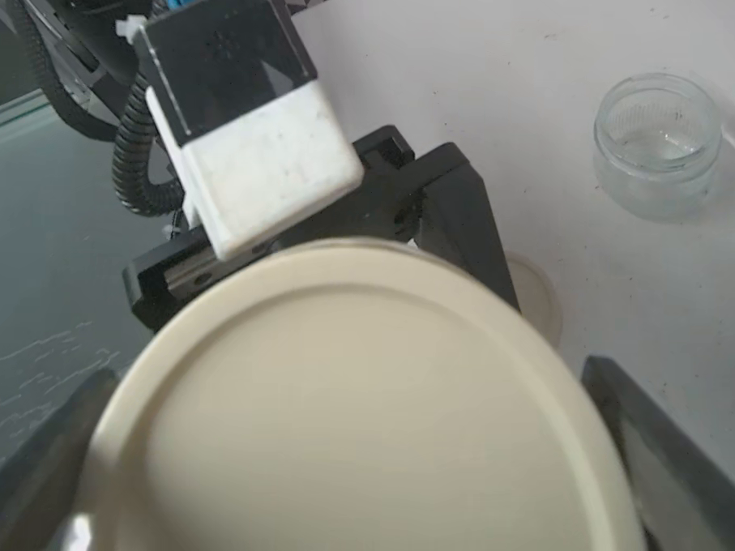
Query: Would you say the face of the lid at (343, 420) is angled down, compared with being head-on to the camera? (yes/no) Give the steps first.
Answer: Normal (right, down, forward): [0.02, 0.16, -0.99]
Result: yes
